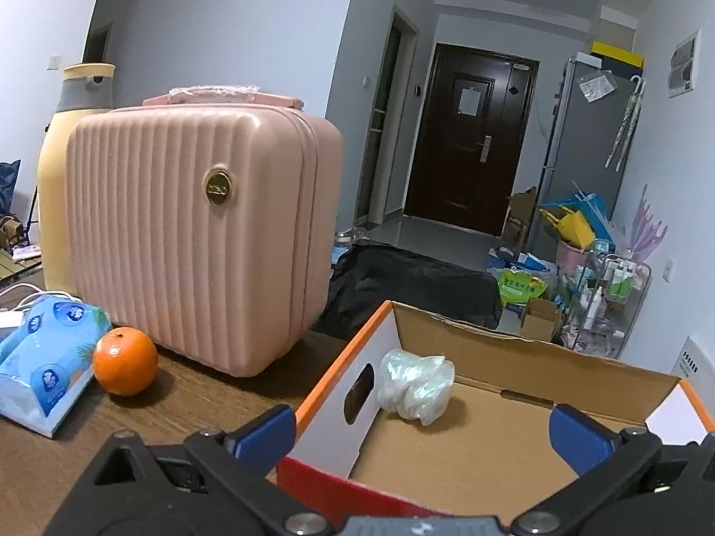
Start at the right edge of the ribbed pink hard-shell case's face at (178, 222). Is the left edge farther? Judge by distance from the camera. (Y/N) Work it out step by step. Normal (right, down, forward): (-0.33, 0.28, -0.90)
Result: Y
